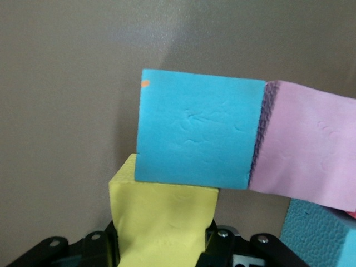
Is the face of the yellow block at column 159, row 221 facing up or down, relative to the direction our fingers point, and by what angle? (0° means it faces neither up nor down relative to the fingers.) 7 degrees down
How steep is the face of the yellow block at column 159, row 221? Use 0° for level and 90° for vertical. 3 degrees
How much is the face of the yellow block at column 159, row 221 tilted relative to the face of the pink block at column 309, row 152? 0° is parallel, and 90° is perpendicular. 4 degrees
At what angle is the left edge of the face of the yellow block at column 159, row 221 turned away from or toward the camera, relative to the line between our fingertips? 0 degrees
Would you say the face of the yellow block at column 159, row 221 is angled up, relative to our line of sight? no
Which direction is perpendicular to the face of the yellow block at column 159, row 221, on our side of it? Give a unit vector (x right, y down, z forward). (0.00, 0.24, -0.97)
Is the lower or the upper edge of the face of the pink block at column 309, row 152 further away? the lower edge
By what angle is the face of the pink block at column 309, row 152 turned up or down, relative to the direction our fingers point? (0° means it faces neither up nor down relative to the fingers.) 3 degrees down
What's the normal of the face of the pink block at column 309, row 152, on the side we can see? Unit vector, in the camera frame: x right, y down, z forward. (0.01, 0.17, -0.99)
